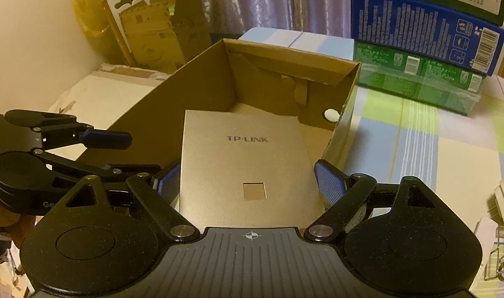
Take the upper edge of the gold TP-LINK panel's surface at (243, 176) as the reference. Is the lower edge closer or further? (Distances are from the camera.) Closer.
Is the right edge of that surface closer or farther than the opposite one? Farther.
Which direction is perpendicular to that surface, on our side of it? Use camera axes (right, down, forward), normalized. [0.19, -0.44, -0.88]
